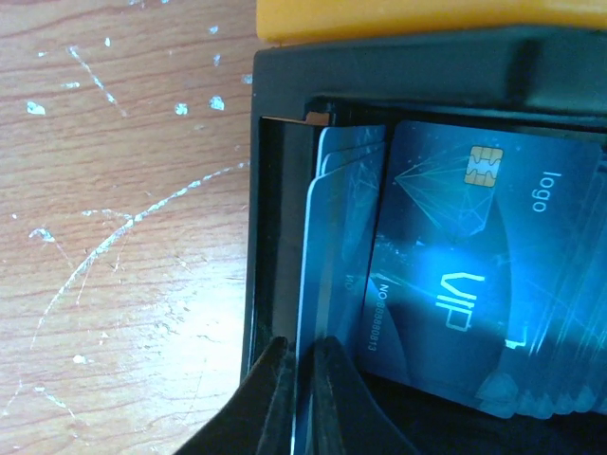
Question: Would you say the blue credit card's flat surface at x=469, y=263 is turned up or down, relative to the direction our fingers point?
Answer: up

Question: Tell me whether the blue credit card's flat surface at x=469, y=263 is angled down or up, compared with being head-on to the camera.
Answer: down

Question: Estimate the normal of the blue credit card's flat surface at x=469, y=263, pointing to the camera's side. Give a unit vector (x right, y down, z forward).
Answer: [-0.28, 0.28, -0.92]

